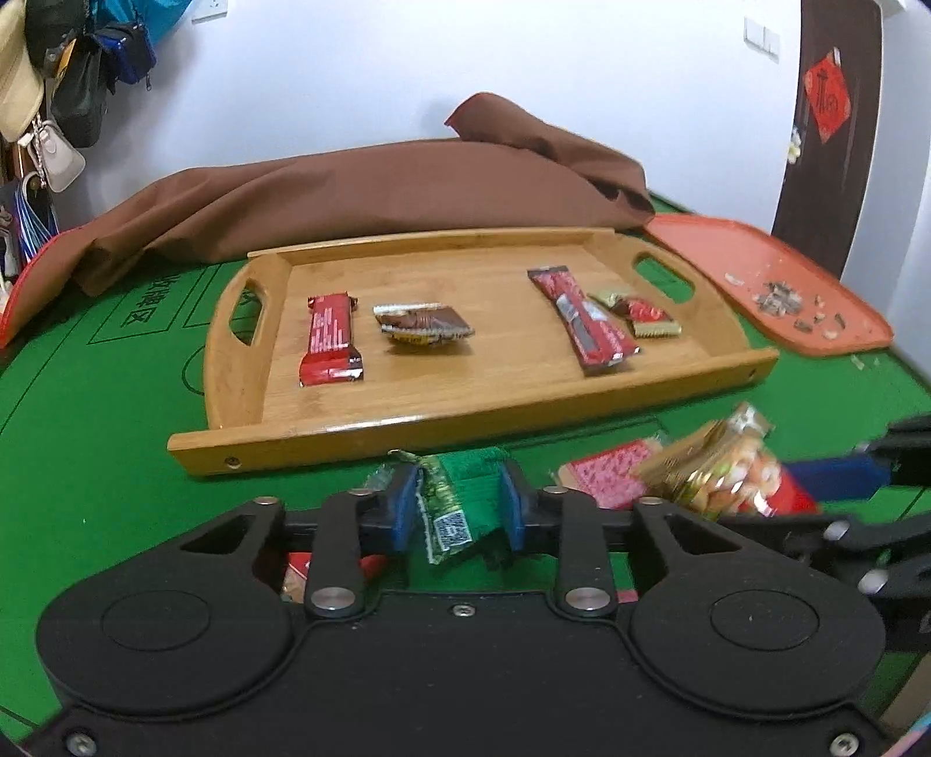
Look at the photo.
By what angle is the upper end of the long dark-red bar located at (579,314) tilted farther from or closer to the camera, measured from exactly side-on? Farther from the camera by 56 degrees.
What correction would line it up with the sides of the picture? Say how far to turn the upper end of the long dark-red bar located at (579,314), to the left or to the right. Turn it to the right by 36 degrees.
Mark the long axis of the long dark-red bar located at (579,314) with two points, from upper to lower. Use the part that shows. (540,262) and (617,368)
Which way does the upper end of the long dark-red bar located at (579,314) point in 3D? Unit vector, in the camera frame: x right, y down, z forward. (-0.13, -0.59, 0.80)
